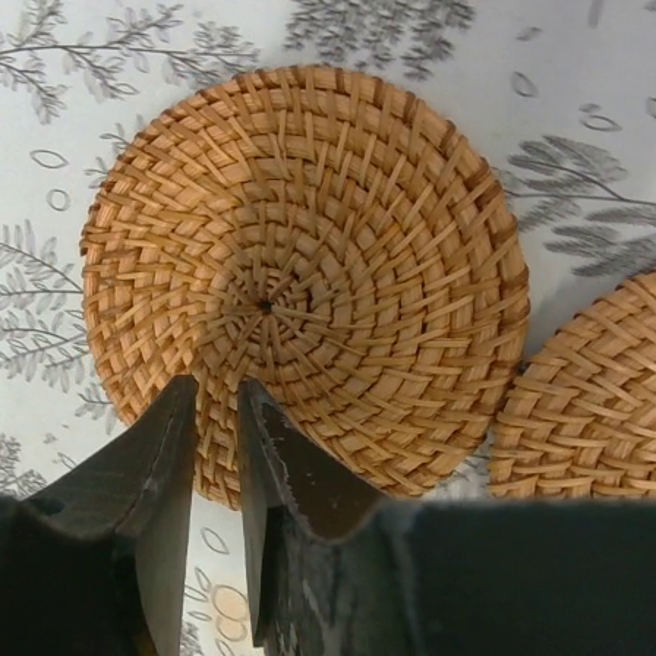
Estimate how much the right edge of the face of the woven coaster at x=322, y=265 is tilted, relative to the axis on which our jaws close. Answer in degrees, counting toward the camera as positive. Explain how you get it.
Normal (right, down, forward): [-0.23, 0.15, -0.96]
Line between the fingertips: [0.99, -0.01, 0.16]
Result: 23

